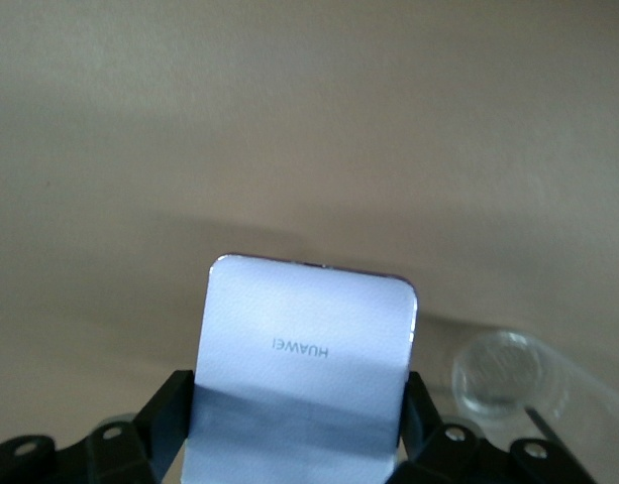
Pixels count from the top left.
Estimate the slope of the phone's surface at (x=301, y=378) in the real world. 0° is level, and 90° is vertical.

17°

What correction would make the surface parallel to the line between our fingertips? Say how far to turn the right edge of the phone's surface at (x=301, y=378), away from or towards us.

turn it 6° away from us

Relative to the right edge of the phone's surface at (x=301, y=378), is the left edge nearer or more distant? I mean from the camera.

more distant

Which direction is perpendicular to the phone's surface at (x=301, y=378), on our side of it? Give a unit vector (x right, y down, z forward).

[-0.13, -0.05, -0.99]

